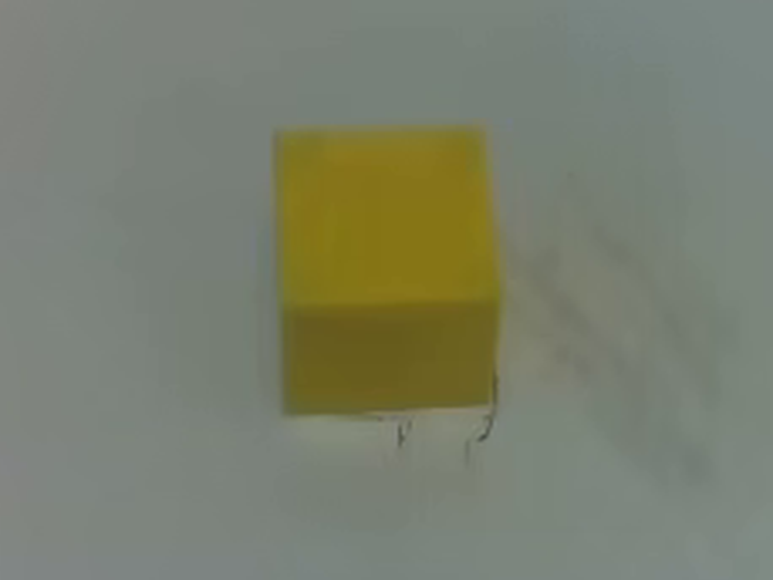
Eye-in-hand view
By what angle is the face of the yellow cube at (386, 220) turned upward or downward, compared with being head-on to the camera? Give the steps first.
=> Normal (right, down, forward): x=0.01, y=-0.53, z=-0.85
Result: 34 degrees up
